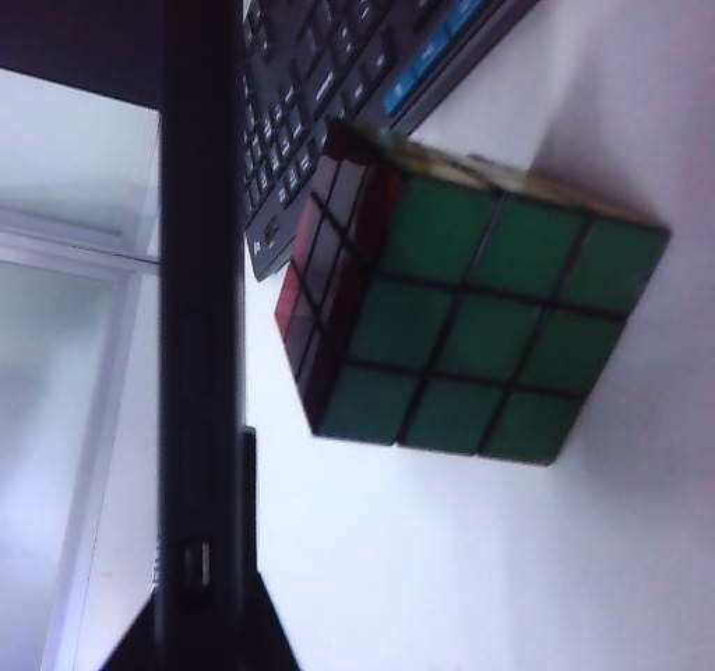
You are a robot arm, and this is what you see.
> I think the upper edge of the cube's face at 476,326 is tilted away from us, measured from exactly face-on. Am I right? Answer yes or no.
no
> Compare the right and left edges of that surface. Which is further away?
right
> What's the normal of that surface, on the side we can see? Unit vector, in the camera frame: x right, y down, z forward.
[0.24, 0.44, -0.86]
